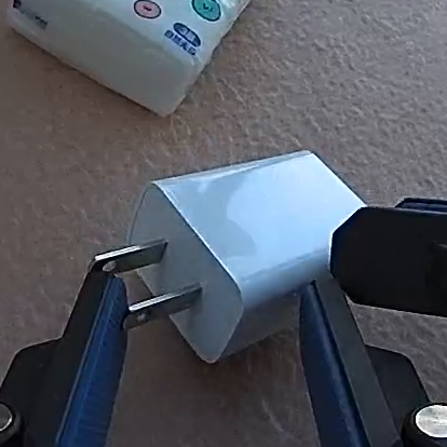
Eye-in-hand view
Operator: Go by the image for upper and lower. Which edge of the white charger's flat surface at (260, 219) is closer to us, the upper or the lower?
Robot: the lower edge
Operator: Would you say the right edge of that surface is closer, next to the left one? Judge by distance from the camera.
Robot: no
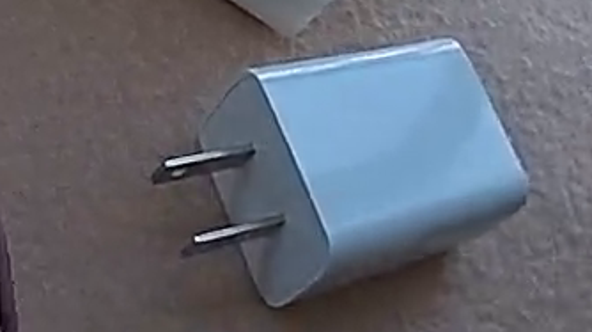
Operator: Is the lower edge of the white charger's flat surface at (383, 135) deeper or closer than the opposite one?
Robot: closer
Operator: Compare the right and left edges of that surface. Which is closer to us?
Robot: the left edge
